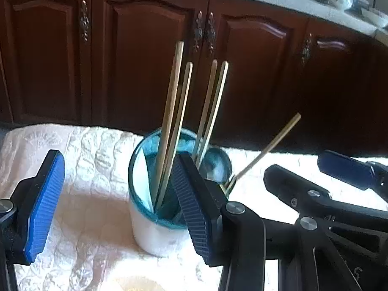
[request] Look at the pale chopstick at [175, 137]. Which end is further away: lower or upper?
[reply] the lower end
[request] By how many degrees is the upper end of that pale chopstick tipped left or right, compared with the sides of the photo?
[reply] right by 13°
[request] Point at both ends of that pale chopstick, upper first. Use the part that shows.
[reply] [190, 61] and [156, 211]
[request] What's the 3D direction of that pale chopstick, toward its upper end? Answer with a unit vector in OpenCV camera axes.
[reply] (0.23, -0.94, -0.26)
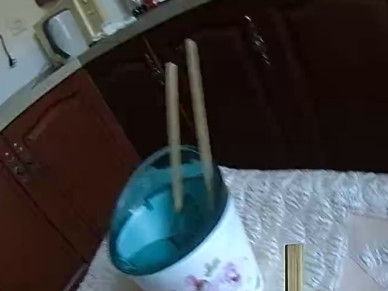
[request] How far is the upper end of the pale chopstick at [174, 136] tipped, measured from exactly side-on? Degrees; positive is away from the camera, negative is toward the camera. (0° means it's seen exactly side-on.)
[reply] -3
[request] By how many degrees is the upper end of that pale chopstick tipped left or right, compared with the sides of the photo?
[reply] left by 3°
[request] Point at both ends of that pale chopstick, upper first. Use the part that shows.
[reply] [171, 61] and [179, 211]
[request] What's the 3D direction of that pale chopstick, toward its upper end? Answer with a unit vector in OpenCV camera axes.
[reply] (-0.07, -0.99, -0.08)
